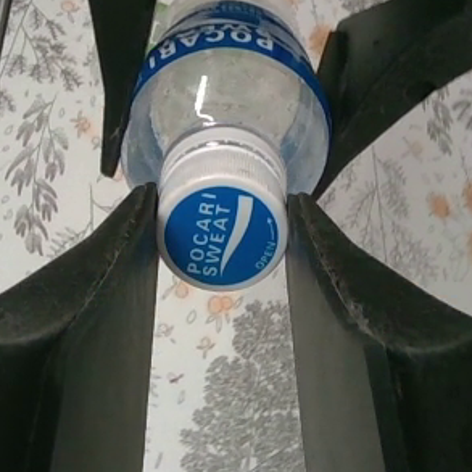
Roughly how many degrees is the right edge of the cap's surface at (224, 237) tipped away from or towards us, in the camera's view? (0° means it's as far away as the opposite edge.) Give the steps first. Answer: Normal (right, down, forward): [-0.01, 0.52, -0.85]
Result: 1 degree towards
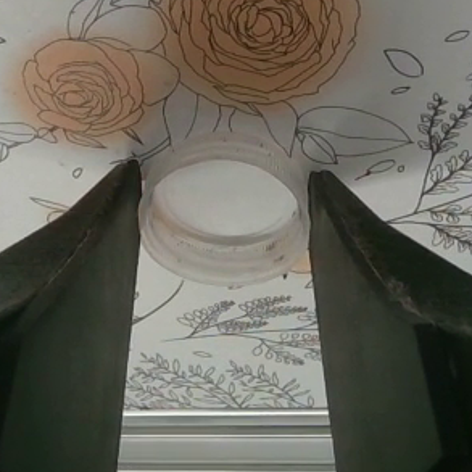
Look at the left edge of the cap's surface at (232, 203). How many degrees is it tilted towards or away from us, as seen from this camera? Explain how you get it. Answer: Normal (right, down, forward): [-0.05, 0.70, -0.71]
Result: 4 degrees away
